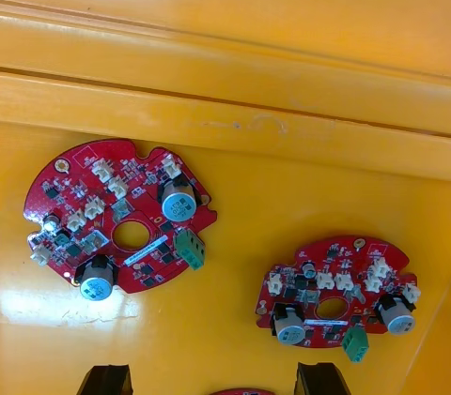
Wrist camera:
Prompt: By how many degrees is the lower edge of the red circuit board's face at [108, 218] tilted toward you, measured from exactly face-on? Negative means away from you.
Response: -32

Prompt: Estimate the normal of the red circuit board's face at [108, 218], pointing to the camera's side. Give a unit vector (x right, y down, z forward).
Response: x=0.18, y=0.48, z=-0.86

